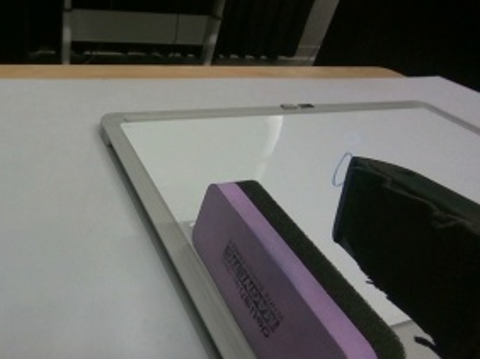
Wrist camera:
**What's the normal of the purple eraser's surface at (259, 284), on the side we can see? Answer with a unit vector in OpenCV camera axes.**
(-0.81, 0.02, -0.59)

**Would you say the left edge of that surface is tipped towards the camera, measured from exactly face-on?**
No

